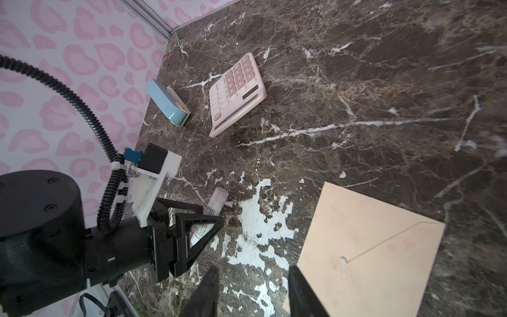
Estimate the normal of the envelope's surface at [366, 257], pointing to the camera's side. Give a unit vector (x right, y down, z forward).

[-0.54, -0.24, -0.81]

